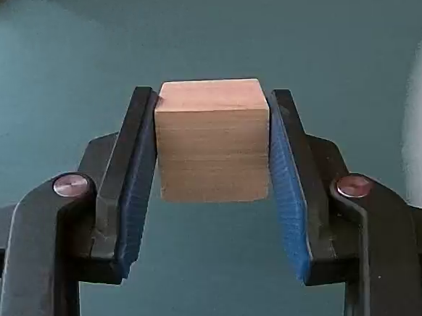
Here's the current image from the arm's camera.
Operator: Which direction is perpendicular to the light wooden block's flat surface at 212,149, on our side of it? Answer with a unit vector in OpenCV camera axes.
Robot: (0.00, 0.54, -0.84)
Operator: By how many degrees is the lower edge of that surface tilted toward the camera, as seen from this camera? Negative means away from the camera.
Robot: -32
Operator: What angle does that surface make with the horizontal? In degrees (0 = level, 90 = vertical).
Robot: 58°
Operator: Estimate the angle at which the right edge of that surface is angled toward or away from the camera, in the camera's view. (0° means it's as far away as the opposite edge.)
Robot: 0°
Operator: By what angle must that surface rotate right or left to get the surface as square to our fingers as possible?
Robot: 0°
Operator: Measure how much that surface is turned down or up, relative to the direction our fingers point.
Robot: 5° up
